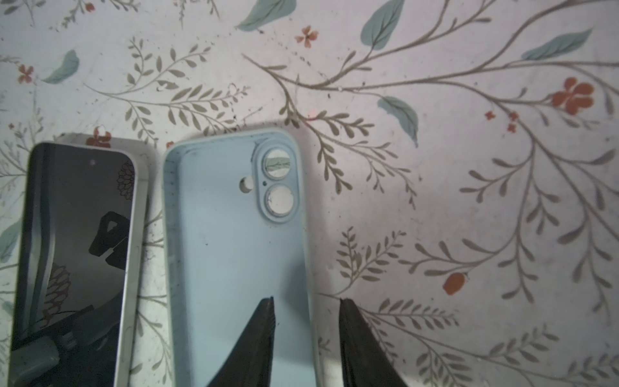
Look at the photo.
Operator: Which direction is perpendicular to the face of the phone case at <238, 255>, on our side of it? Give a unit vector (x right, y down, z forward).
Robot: x=-0.12, y=-0.01, z=-0.99
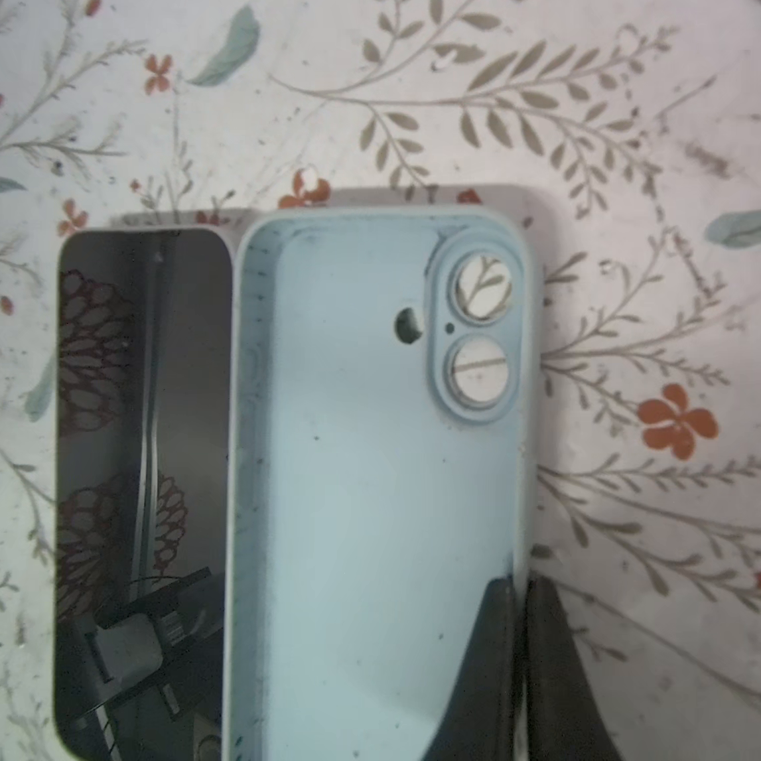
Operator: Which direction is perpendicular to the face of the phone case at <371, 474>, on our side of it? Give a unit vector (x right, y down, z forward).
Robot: x=-0.54, y=0.04, z=-0.84
